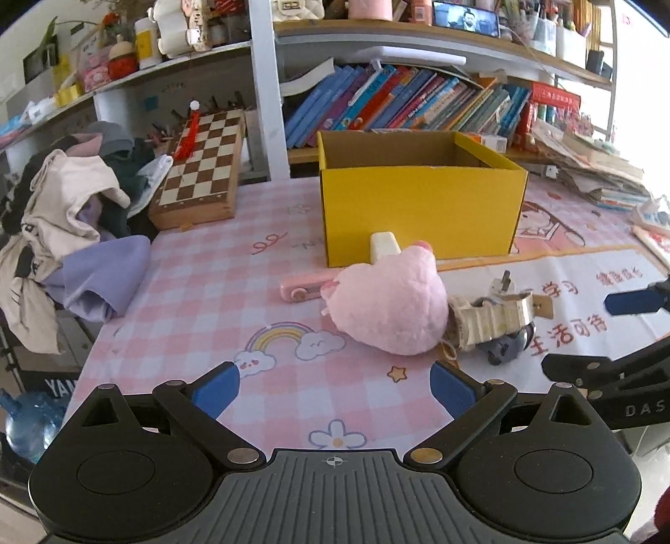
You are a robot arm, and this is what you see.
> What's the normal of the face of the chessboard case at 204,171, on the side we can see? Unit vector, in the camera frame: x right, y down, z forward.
(0.00, -0.47, -0.88)
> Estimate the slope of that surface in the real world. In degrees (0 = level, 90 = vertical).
25°
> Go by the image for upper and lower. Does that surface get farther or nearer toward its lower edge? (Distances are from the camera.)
Nearer
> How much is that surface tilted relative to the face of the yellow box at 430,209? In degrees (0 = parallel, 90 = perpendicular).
65°
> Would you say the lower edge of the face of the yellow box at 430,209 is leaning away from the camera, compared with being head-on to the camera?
Yep
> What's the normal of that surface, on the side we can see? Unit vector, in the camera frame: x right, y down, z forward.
(0.06, 0.61, -0.79)
